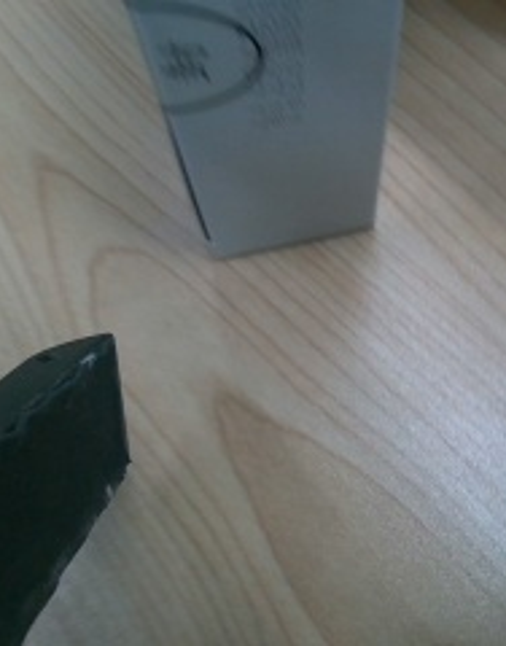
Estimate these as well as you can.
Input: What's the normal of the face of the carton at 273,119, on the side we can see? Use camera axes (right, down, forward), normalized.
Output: x=0.21, y=0.88, z=-0.43
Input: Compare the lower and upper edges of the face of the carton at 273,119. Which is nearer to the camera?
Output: upper
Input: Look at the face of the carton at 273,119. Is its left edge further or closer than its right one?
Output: closer
